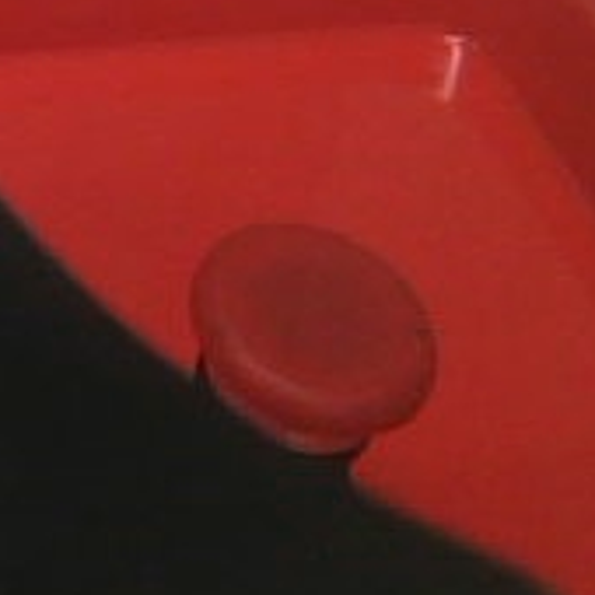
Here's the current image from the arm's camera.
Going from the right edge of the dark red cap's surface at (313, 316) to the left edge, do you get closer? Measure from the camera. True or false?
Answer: true
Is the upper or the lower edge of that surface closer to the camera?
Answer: lower
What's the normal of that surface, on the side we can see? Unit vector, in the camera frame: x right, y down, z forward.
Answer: [0.26, -0.58, -0.77]
